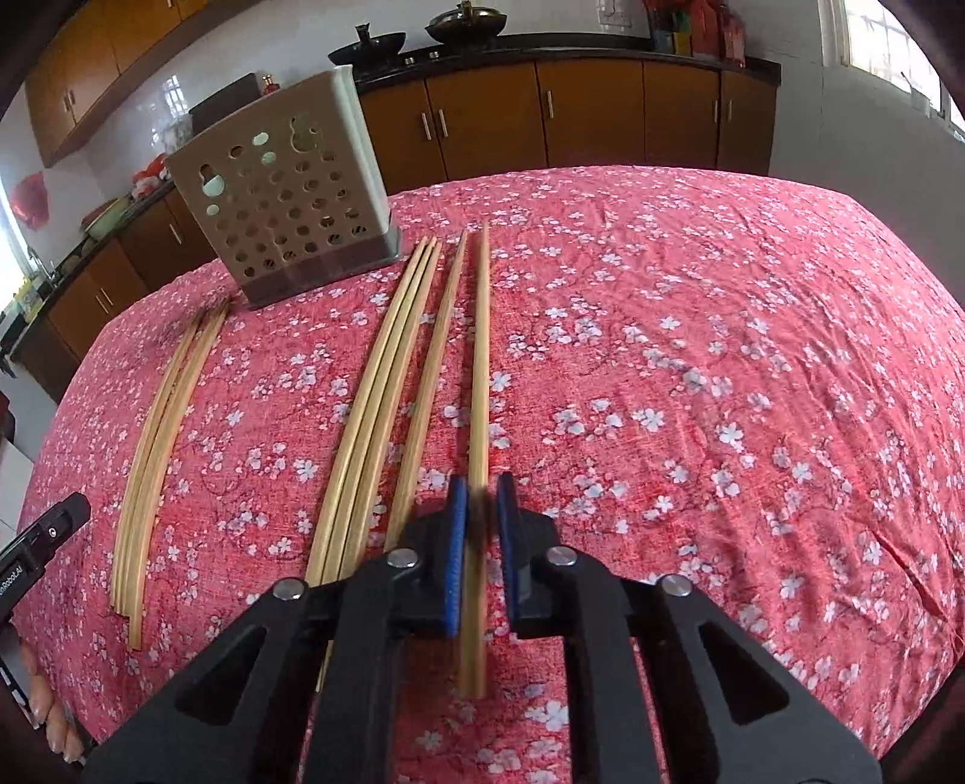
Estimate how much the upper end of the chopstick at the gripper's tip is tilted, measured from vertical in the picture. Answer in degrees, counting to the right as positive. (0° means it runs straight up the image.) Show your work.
Ends: upper (484,222); lower (472,698)
Result: 1
